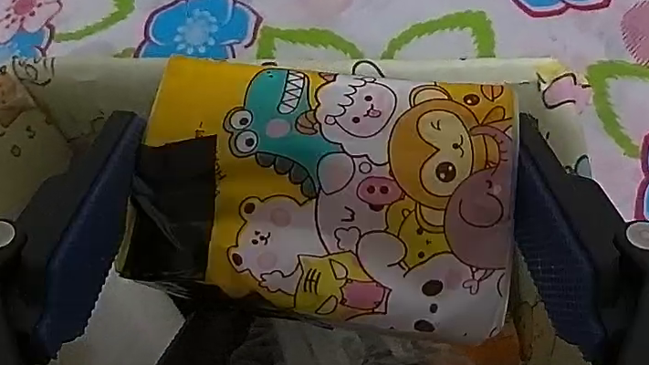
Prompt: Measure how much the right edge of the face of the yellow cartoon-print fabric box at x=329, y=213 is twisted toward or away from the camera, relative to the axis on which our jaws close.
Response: 12 degrees toward

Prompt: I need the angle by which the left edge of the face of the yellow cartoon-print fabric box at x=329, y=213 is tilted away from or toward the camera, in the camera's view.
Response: 11 degrees away

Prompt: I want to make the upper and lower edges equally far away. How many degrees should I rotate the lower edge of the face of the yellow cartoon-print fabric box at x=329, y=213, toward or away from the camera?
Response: turn it 6 degrees away from the camera

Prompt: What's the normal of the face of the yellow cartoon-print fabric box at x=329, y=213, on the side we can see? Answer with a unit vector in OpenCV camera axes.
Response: (-0.19, -0.16, -0.97)

